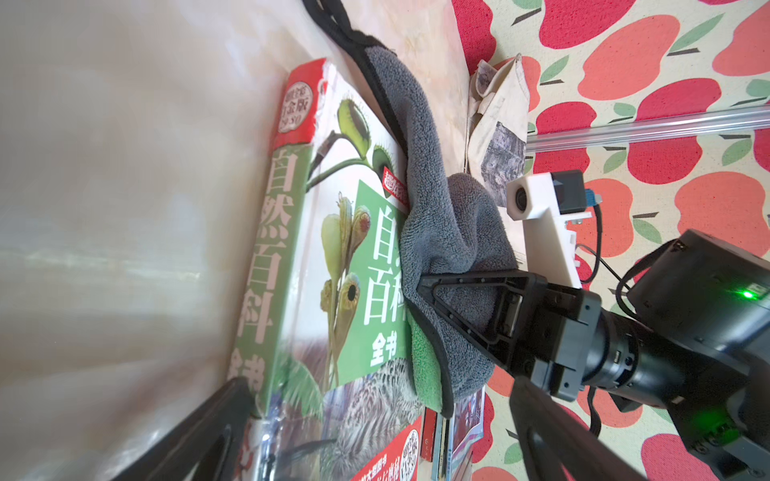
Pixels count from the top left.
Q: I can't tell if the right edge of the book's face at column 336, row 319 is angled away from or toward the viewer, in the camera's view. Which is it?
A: Away.
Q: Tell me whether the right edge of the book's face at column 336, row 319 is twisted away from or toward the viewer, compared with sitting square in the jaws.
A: Away.
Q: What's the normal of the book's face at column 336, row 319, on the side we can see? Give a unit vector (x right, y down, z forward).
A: x=0.88, y=0.04, z=-0.47
